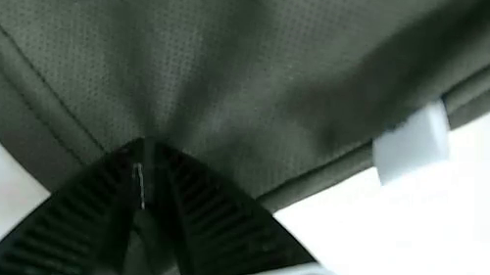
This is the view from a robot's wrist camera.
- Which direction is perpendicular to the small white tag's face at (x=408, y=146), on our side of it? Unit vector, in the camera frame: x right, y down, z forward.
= [-0.49, -0.20, -0.85]
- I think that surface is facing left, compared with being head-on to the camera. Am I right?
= yes
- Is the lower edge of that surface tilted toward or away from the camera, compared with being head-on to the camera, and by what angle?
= 10 deg toward
